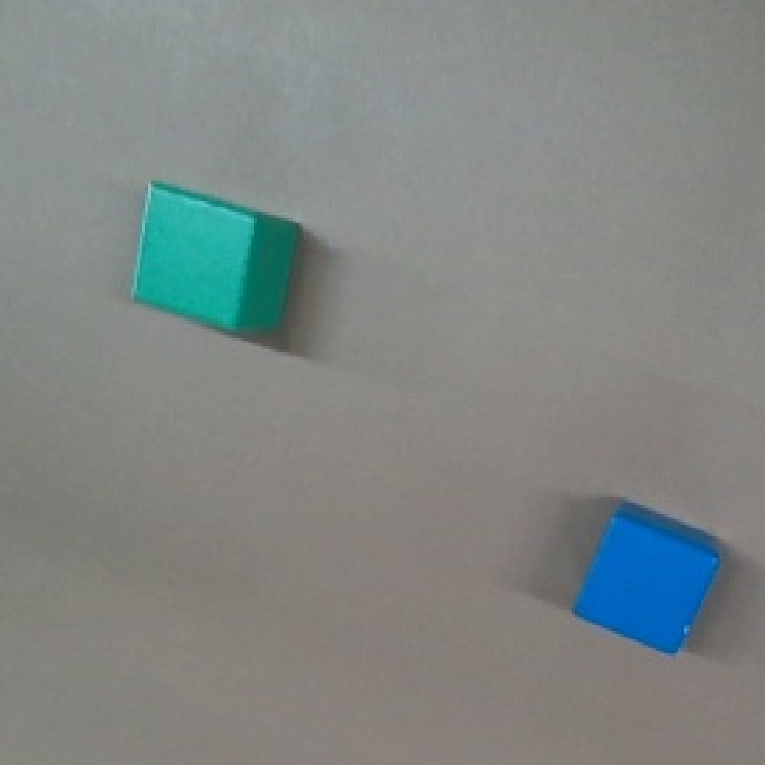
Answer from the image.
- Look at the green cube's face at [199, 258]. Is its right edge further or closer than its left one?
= Closer.
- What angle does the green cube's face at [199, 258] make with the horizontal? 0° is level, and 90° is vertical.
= 1°.
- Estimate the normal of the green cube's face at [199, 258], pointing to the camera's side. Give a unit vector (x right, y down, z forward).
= x=-0.28, y=0.05, z=-0.96
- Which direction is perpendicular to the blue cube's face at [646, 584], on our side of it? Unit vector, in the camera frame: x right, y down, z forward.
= x=-0.26, y=0.02, z=-0.96
